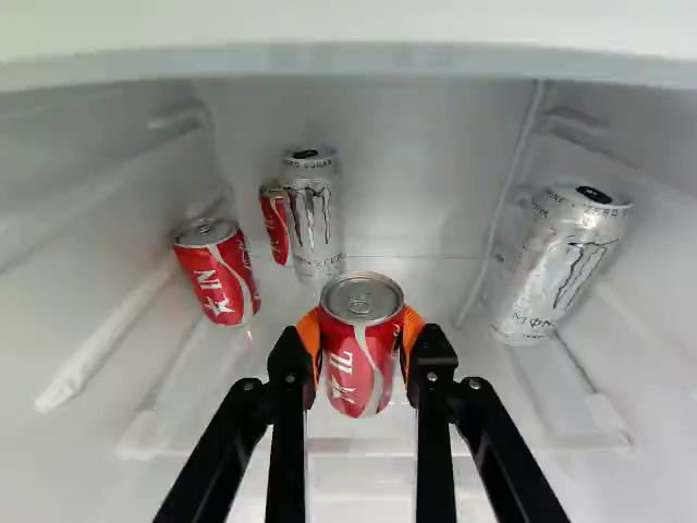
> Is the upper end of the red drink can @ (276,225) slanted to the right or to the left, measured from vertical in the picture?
left
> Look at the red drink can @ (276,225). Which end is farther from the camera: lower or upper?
lower
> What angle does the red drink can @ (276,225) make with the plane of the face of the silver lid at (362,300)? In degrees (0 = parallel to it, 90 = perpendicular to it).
80°
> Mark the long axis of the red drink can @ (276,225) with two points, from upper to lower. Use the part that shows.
(268,181) and (283,266)
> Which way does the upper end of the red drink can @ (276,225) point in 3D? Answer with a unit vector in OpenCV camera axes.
[0.03, -0.77, -0.64]
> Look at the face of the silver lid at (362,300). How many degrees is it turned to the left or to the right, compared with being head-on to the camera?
right by 3°
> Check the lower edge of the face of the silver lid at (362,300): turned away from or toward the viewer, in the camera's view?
toward
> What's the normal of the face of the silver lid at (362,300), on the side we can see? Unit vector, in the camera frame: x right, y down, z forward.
[0.01, -0.87, -0.50]
